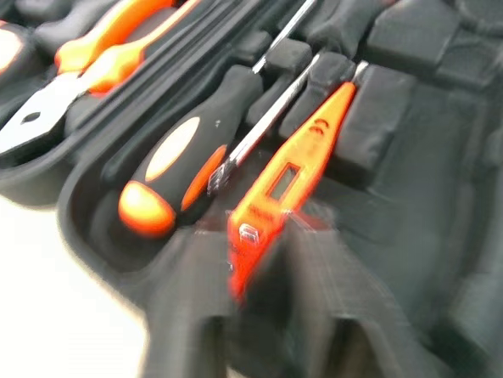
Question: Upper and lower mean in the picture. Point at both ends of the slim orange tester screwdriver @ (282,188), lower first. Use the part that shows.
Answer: (217,286) and (352,81)

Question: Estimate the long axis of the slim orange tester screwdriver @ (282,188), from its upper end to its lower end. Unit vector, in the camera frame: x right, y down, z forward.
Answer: (-0.51, 0.71, -0.48)

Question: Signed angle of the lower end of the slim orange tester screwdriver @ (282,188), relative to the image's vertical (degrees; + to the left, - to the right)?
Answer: 33

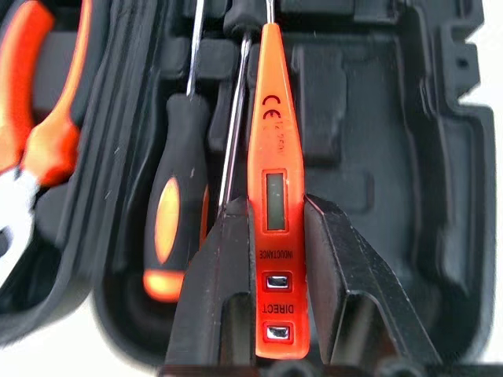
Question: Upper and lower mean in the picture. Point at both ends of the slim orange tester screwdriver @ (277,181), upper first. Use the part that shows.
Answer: (269,0) and (284,358)

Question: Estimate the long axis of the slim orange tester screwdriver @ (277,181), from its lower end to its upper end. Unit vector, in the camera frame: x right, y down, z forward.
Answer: (-0.02, -0.98, 0.20)

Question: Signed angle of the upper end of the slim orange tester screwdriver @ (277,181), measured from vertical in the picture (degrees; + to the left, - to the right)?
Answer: 2

